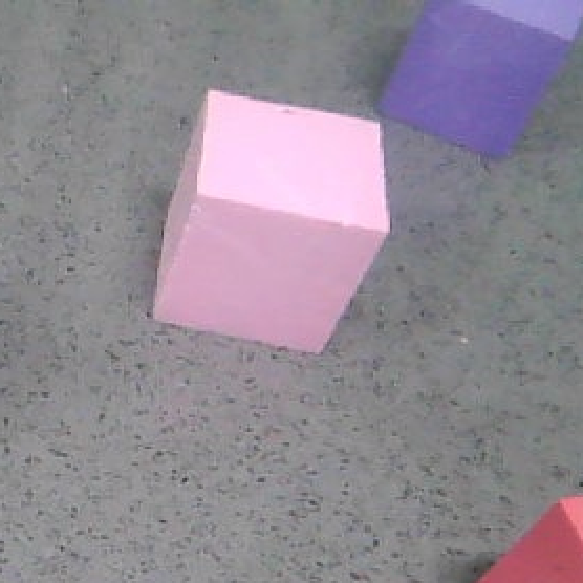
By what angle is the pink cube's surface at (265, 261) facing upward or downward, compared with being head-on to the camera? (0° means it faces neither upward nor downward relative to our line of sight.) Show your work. Normal (right, down, forward): [0.00, 0.67, -0.74]
Result: 41 degrees down
